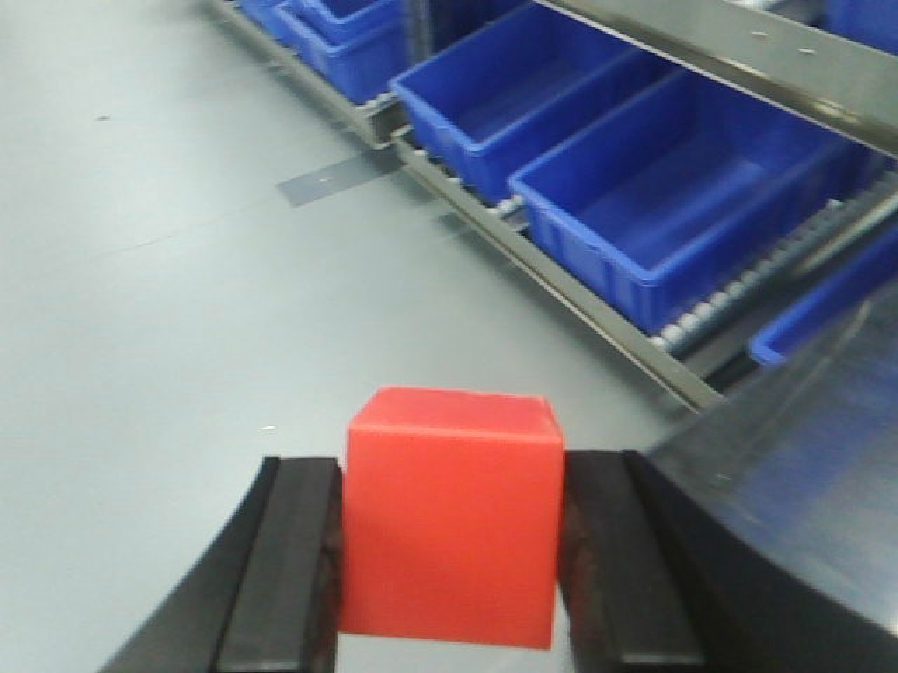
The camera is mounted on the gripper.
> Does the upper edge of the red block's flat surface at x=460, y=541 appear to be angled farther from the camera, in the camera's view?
No.
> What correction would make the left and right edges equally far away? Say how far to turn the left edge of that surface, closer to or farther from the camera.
Turn it 3 degrees farther from the camera.
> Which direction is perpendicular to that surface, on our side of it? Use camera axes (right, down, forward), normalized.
[0.03, 0.29, -0.96]
